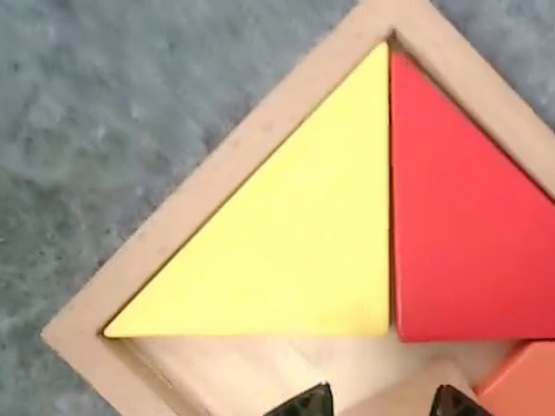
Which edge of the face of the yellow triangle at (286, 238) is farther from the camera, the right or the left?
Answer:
left
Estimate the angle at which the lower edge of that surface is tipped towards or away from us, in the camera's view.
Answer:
towards by 3 degrees
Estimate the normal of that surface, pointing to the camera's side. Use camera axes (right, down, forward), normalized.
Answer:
(-0.20, -0.11, -0.97)
